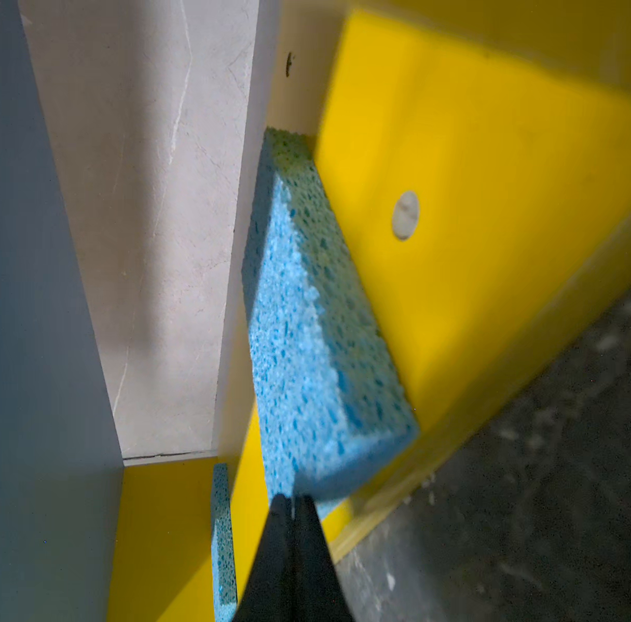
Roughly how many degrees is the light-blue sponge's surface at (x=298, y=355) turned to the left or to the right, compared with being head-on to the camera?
68° to the left
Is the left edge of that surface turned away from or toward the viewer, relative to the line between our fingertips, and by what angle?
69° away from the viewer
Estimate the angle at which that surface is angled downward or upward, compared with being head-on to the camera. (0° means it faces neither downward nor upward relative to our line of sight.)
0°
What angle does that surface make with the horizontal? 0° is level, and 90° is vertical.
4°
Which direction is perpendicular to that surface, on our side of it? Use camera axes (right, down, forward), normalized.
[-0.90, -0.04, -0.42]
